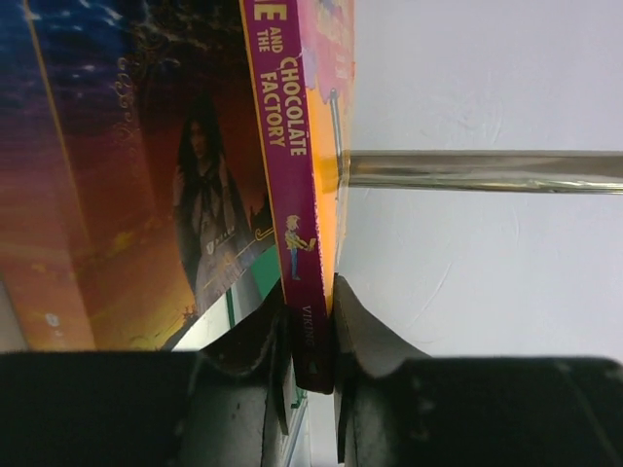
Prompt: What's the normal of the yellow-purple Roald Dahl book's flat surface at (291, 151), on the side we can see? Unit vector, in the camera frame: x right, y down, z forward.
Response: (-0.11, 0.43, -0.89)

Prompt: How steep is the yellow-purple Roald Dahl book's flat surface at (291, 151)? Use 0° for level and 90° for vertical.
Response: 81°

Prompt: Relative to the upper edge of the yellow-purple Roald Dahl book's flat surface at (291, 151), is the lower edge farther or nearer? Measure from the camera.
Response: Farther

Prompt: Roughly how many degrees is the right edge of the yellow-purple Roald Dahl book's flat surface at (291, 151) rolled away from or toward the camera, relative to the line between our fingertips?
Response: 5° toward the camera

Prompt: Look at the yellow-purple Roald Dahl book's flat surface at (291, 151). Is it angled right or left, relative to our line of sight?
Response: Left

